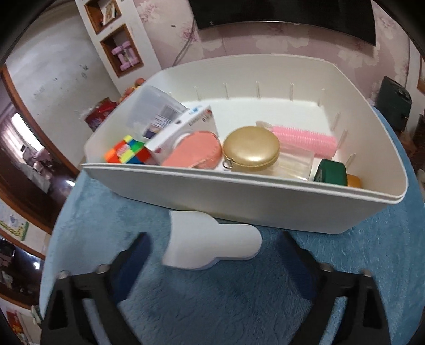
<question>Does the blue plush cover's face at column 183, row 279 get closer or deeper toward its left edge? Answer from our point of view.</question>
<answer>Deeper.</answer>
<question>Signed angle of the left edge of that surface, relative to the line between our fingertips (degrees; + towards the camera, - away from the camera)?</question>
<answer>-13</answer>
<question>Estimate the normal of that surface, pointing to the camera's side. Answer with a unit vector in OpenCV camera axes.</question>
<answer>[-0.24, -0.60, -0.76]</answer>
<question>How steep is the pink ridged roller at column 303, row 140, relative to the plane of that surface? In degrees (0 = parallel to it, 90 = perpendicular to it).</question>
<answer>5 degrees.</answer>
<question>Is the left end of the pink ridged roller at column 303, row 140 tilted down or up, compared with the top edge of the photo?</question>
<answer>Up.</answer>
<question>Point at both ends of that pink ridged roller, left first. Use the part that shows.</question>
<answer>column 270, row 131 and column 336, row 151</answer>
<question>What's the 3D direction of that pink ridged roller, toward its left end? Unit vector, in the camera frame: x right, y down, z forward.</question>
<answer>[-0.90, -0.24, 0.36]</answer>
